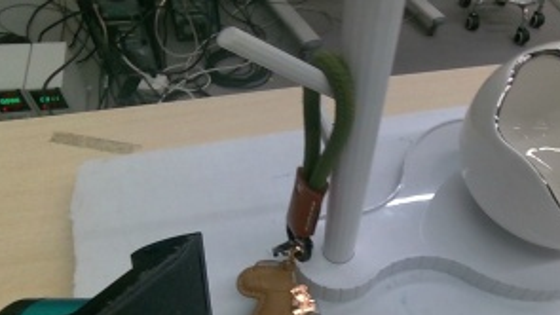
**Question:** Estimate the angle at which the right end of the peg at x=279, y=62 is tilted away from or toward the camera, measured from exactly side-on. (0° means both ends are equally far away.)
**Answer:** 33° away from the camera

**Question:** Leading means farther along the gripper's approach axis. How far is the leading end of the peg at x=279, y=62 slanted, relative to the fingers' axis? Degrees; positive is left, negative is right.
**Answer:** -42

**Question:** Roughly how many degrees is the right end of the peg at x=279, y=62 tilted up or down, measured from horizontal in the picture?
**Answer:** 26° down

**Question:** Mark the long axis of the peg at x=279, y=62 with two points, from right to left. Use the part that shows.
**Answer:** x=334, y=89 and x=219, y=32

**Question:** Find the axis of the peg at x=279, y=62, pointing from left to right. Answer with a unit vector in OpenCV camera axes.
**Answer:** (0.78, 0.21, 0.60)

